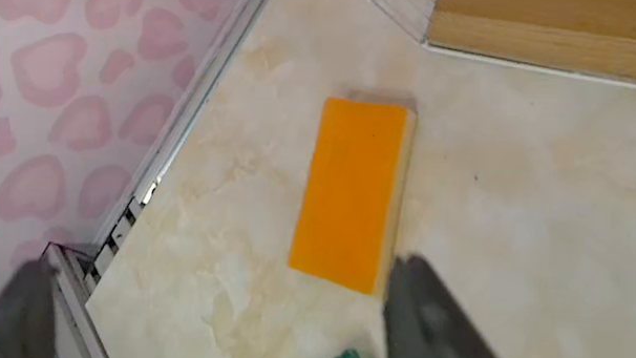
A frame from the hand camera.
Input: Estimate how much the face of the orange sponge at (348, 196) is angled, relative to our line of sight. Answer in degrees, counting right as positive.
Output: -30
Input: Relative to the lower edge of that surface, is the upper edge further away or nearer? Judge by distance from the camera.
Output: further away
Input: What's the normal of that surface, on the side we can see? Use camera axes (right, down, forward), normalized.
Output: (-0.51, -0.25, -0.82)
